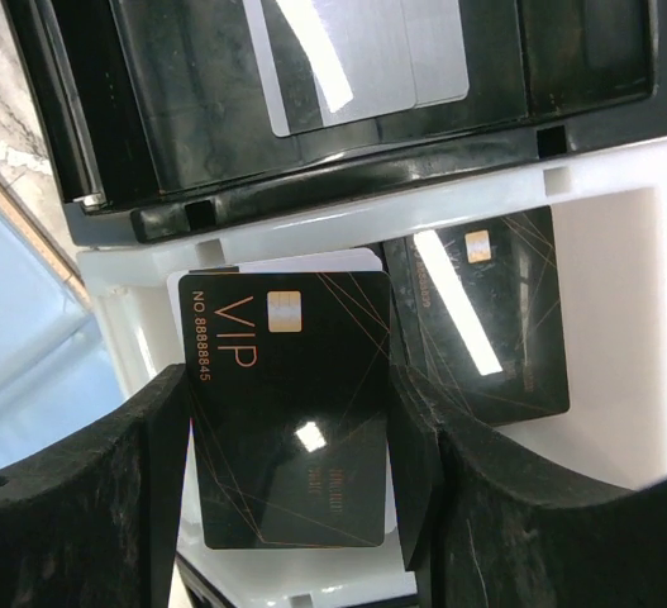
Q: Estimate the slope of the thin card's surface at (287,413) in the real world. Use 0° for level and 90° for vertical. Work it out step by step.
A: Normal (right, down, forward): (0.04, 0.27, -0.96)
Up: (0.03, 0.25, -0.97)
Result: 2°
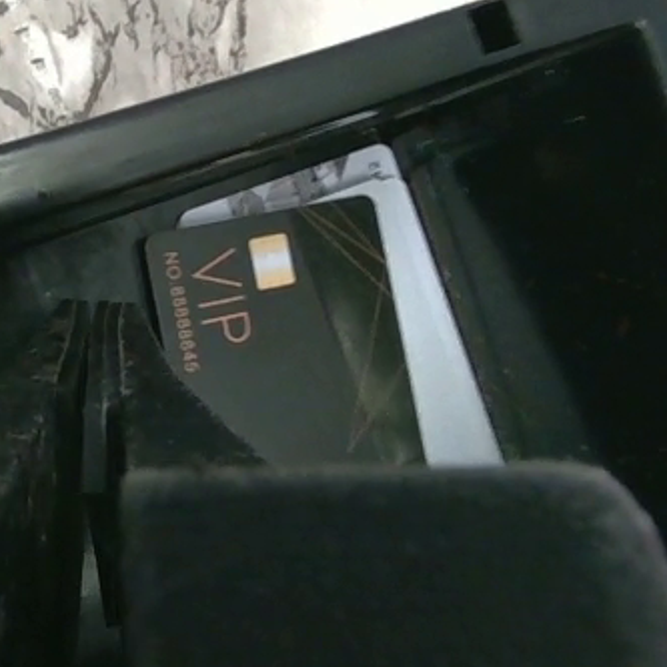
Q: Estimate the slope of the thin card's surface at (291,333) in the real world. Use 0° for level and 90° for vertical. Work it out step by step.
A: Normal (right, down, forward): (0.47, 0.03, -0.88)
Up: (0.45, 0.02, -0.89)
Result: 2°
